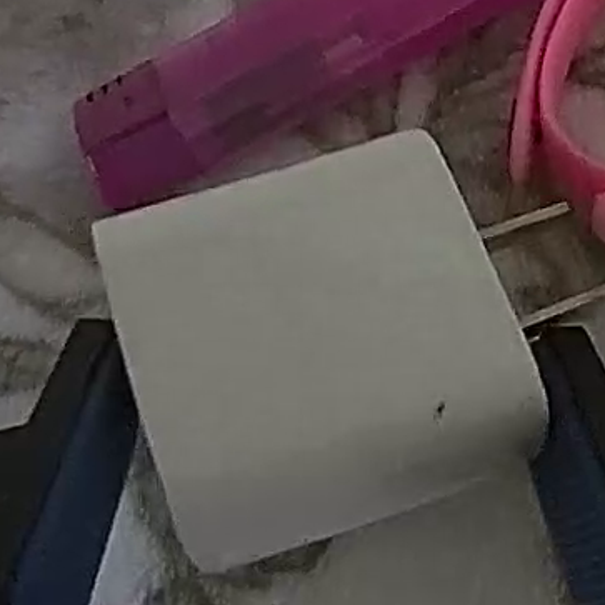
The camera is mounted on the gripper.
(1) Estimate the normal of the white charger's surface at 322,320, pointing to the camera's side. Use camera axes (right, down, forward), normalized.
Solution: (-0.12, -0.23, -0.97)
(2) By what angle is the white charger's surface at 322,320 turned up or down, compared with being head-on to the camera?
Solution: Up by 12°
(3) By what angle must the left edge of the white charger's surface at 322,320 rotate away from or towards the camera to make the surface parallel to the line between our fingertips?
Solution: Turn it towards the camera by 6°
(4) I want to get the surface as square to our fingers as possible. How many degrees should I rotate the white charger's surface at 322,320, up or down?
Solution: Turn it down by 41°
